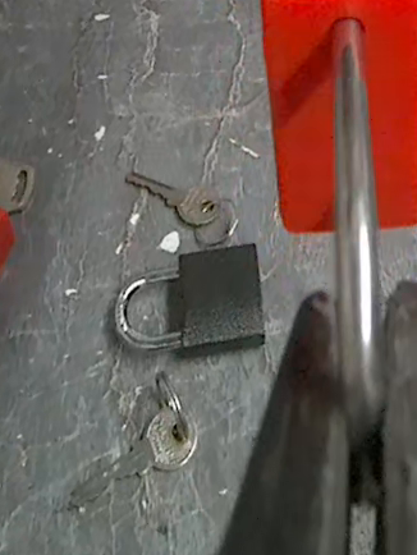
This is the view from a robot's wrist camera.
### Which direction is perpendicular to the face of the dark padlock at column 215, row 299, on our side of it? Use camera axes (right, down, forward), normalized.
(-0.06, -0.44, -0.89)

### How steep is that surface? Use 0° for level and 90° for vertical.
1 deg

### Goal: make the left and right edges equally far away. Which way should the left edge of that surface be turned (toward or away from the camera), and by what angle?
turn it toward the camera by 4 deg

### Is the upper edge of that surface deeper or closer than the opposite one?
deeper

